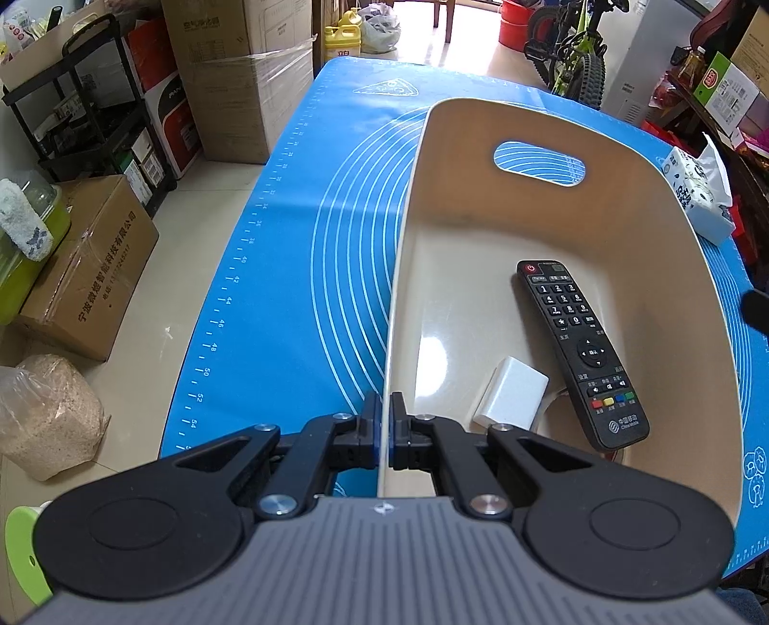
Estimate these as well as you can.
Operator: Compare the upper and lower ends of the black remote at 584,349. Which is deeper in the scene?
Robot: Upper
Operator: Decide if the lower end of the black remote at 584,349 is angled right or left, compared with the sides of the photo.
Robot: Right
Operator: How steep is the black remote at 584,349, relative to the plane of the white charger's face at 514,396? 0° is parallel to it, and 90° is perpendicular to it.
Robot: 13 degrees
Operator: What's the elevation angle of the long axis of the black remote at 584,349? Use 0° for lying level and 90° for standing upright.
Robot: 13 degrees
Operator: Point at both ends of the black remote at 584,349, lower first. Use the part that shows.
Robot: 621,449 and 536,252
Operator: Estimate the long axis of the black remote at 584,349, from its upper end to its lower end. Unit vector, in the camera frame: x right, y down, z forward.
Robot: [0.08, 0.77, -0.64]
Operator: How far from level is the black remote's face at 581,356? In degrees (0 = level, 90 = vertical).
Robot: 13 degrees
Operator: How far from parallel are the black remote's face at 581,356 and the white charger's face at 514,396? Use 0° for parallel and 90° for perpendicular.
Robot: 13 degrees
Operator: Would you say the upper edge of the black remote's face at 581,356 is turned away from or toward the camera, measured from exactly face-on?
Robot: Away
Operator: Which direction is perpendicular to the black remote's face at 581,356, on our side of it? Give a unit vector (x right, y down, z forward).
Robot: [-0.01, -0.64, -0.77]
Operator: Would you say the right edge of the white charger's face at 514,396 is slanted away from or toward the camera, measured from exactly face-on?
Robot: Away
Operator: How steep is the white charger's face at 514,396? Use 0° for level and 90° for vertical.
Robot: 2 degrees
